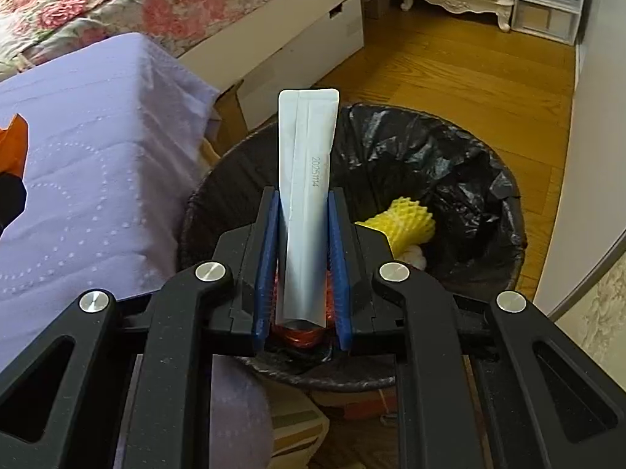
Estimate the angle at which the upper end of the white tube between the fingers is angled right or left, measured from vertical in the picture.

1 deg right.

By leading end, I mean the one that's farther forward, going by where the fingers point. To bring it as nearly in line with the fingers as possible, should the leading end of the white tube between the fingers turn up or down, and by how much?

Turn it 33 deg down.

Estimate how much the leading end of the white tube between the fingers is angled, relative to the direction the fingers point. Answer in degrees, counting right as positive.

1

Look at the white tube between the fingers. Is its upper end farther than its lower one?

Yep.

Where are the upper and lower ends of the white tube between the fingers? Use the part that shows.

(305, 89) and (301, 329)

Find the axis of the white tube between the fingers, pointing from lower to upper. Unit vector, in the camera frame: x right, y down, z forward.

[0.00, -0.92, 0.39]

